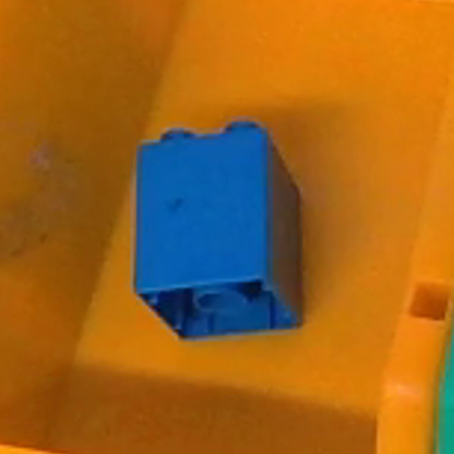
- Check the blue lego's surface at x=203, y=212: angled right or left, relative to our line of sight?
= left
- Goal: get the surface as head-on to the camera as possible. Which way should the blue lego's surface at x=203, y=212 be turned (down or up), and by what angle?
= turn it 28° down
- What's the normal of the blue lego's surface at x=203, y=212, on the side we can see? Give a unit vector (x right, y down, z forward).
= (-0.32, -0.43, -0.85)
